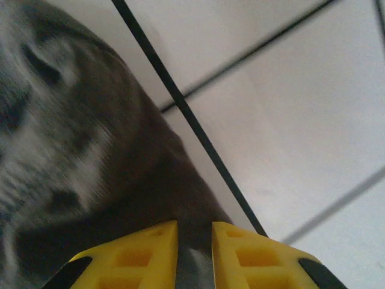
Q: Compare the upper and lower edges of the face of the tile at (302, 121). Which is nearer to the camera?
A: upper
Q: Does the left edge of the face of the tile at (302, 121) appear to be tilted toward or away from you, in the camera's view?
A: toward
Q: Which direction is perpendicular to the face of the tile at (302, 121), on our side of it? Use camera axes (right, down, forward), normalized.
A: x=0.23, y=0.26, z=-0.94
